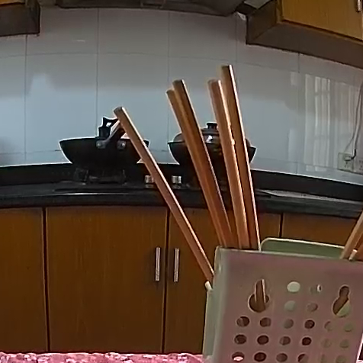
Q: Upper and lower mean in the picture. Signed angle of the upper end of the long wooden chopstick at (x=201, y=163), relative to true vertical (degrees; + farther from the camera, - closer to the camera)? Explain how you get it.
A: Ends: upper (x=172, y=81); lower (x=227, y=246)
Axis, lower to upper (right, down, forward): (-0.30, -0.91, -0.29)
Up: (0.06, -1.00, -0.02)
Result: -18
